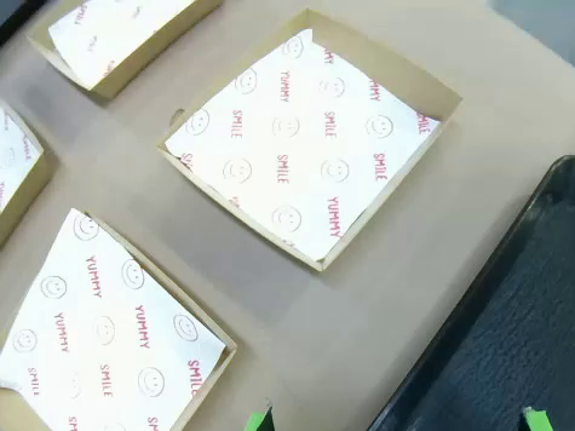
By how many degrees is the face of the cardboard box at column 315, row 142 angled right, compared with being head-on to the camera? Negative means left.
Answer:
-2
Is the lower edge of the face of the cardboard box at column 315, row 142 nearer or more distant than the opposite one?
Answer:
nearer
